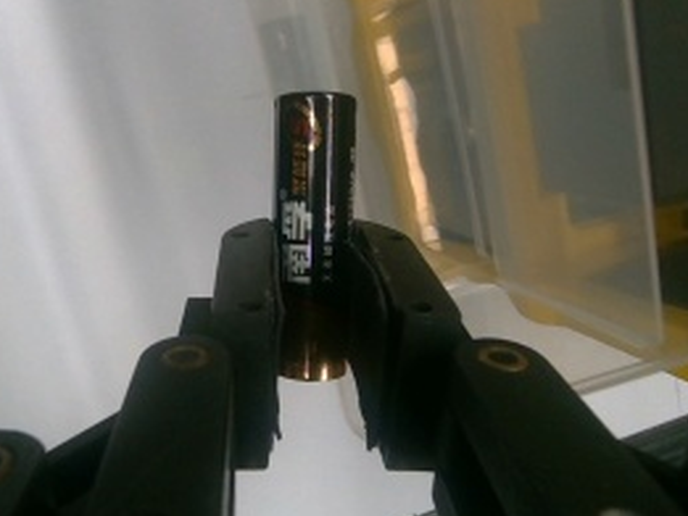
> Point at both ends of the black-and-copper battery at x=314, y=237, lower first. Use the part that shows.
x=310, y=379 and x=318, y=93
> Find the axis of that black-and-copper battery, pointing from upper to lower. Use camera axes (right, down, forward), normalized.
x=-0.04, y=0.99, z=0.15
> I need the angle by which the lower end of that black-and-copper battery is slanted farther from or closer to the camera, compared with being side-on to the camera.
Farther from the camera by 7 degrees
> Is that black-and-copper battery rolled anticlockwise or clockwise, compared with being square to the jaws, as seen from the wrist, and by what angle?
Clockwise by 1 degree
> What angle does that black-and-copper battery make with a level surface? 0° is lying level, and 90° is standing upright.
2 degrees
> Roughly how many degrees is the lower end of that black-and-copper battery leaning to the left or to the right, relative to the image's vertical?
To the left by 2 degrees
